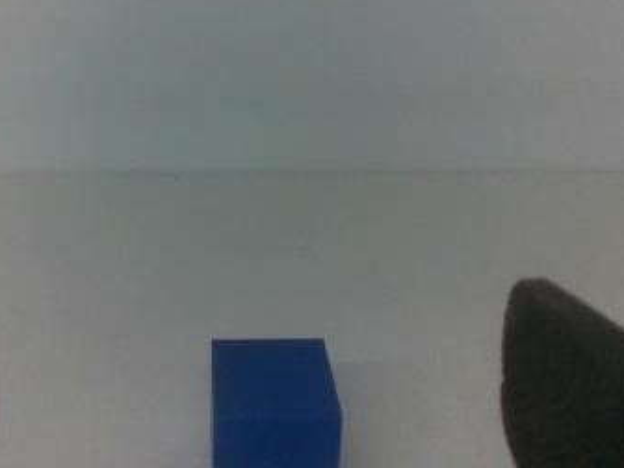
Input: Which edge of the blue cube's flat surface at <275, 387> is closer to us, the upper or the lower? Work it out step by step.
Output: Normal (right, down, forward): [0.05, -0.86, -0.52]
Result: Lower
